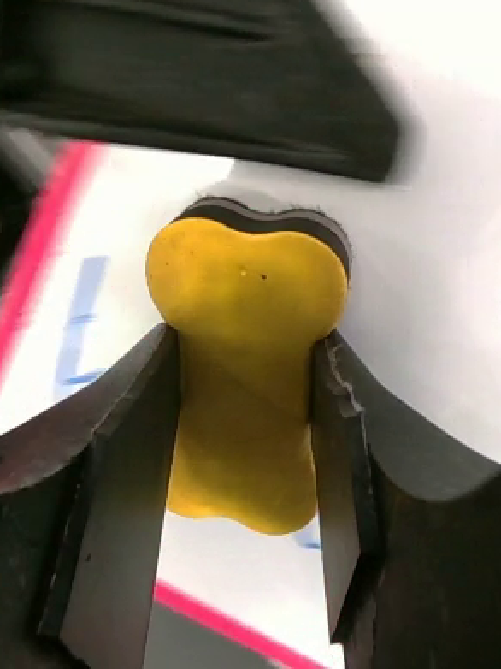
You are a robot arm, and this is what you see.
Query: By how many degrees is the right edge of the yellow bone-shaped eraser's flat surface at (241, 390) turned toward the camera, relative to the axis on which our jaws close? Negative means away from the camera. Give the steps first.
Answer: Normal (right, down, forward): (-0.11, 0.38, -0.92)
Line between the fingertips: (1.00, 0.01, -0.04)
Result: 4
